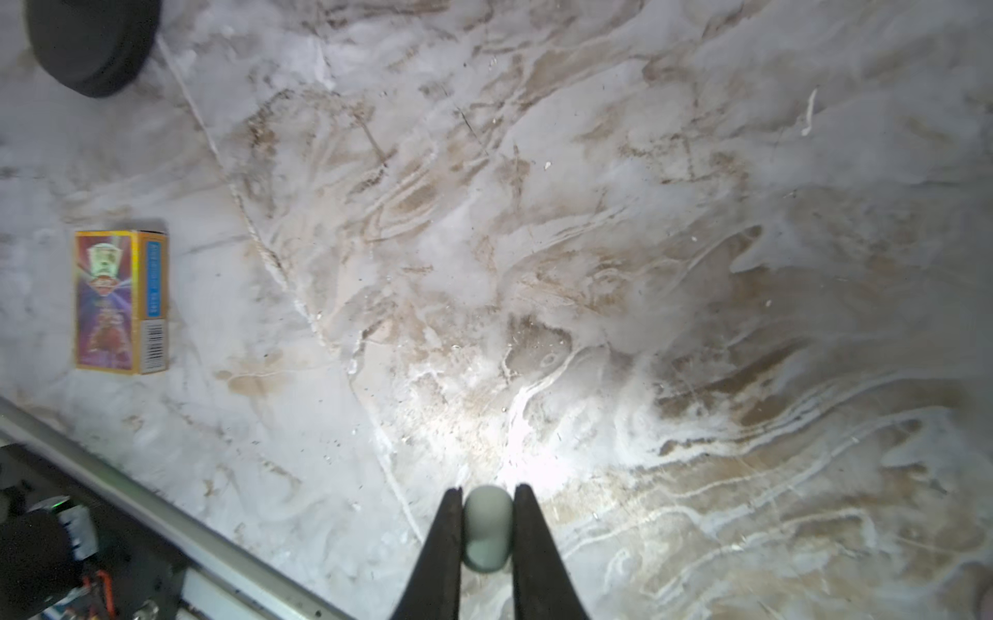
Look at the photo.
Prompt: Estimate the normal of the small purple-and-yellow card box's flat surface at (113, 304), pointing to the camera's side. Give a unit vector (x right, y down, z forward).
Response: [-0.20, 0.03, -0.98]

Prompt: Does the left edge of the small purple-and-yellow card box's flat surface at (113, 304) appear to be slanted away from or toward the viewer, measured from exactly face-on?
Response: away from the viewer

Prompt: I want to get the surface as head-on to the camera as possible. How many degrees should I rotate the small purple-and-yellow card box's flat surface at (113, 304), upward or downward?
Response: turn it upward by 2 degrees

